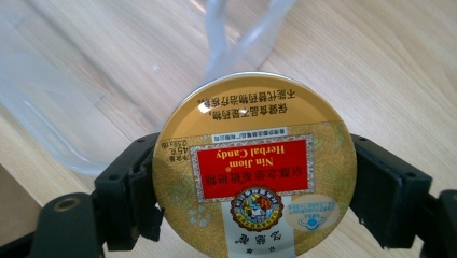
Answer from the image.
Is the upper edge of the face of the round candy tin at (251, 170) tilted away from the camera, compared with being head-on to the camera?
no
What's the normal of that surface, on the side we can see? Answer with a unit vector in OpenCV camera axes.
x=0.01, y=0.16, z=-0.99
